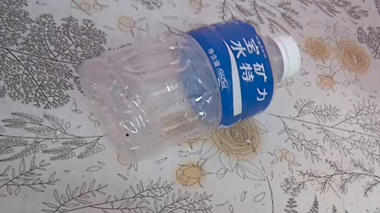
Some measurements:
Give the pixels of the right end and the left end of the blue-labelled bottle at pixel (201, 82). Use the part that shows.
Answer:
(297, 44) and (99, 122)
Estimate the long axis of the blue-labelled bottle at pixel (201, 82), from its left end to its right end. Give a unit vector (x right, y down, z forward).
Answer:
(0.84, -0.37, 0.40)
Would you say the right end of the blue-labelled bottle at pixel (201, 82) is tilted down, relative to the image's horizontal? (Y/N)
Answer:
N
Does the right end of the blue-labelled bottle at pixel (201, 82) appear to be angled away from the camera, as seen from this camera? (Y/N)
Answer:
Y
